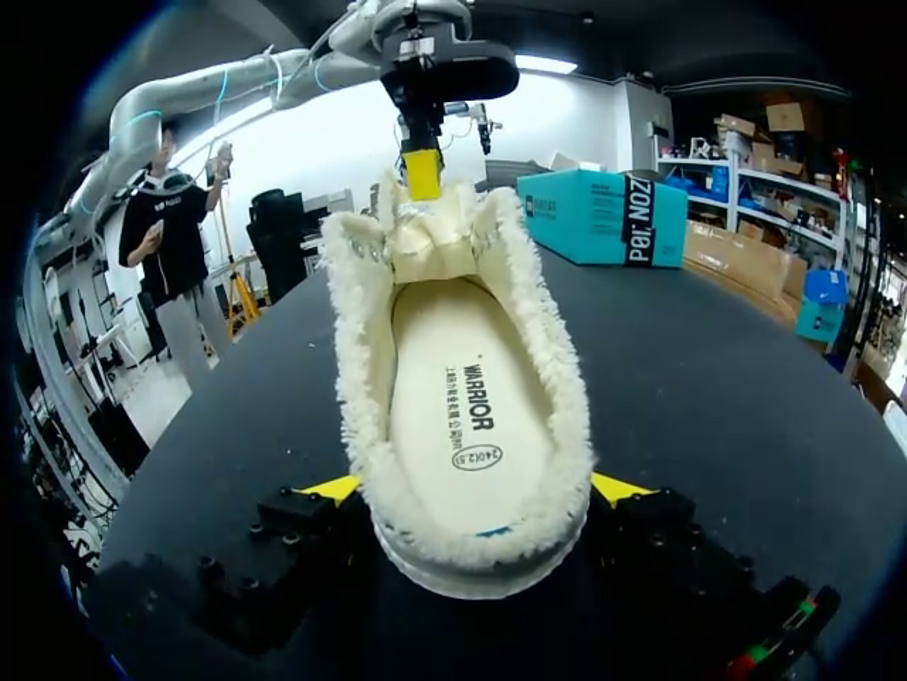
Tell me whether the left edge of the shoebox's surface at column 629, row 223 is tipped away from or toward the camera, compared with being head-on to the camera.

toward

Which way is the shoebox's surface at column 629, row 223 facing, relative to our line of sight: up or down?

down

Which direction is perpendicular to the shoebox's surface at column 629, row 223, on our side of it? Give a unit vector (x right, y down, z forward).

[0.07, 0.48, -0.88]

